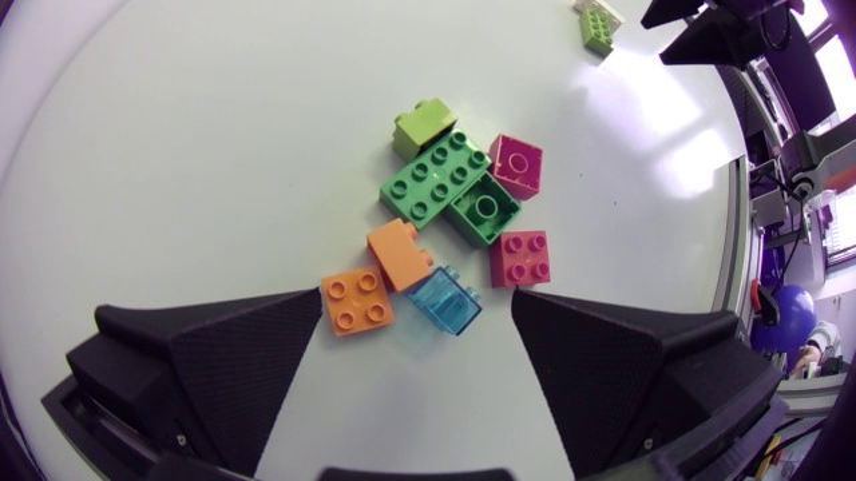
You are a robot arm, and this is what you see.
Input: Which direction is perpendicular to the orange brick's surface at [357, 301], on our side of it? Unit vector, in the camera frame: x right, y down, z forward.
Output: (0.16, -0.16, -0.97)
